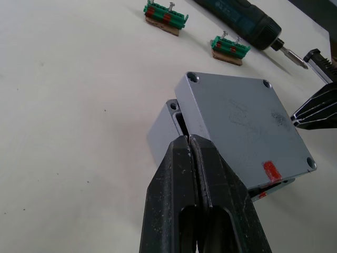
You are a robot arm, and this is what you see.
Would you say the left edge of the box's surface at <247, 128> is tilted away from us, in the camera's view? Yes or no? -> No
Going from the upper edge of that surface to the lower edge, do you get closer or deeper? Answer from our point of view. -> Closer
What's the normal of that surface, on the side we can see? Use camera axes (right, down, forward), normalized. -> x=0.39, y=-0.47, z=-0.79
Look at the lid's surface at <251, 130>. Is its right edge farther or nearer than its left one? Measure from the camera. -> Farther
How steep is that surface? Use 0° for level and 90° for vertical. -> 1 deg
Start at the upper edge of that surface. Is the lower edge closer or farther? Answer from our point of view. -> Closer
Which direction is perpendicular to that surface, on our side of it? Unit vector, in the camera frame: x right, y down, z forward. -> x=0.39, y=-0.47, z=-0.79
